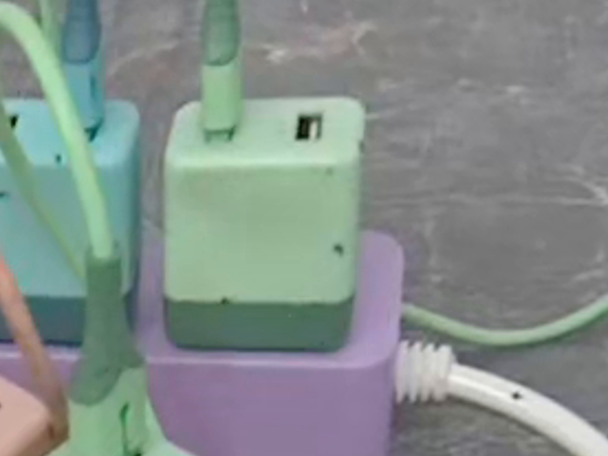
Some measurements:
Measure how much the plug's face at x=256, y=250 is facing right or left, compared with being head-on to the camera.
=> 6° left
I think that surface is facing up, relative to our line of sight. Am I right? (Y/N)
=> N
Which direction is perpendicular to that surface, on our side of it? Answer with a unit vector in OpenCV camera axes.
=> [-0.06, 0.50, -0.87]
